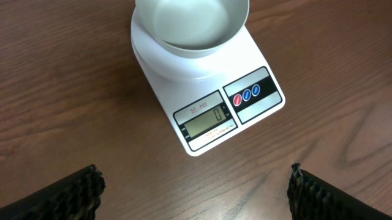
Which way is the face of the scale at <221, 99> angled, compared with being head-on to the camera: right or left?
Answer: right
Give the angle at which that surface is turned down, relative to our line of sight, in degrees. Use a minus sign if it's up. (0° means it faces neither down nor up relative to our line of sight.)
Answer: -8
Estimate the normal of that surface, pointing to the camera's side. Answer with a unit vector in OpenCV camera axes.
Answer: x=0.13, y=-0.08, z=-0.99
